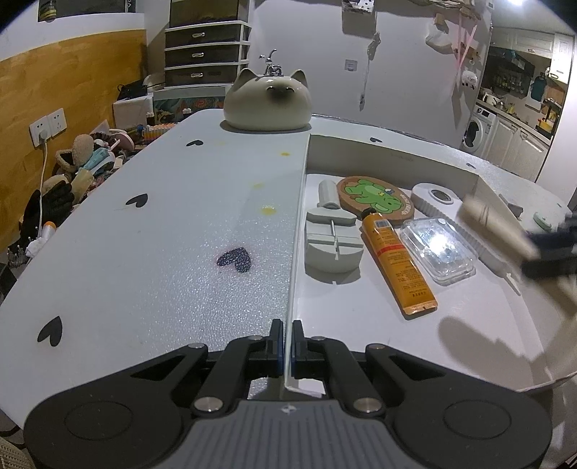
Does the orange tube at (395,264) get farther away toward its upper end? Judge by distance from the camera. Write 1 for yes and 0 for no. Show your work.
Ends: upper (364,213); lower (423,317)
Axis, lower to upper (right, down, forward): x=-0.27, y=-0.72, z=0.64
Result: 1
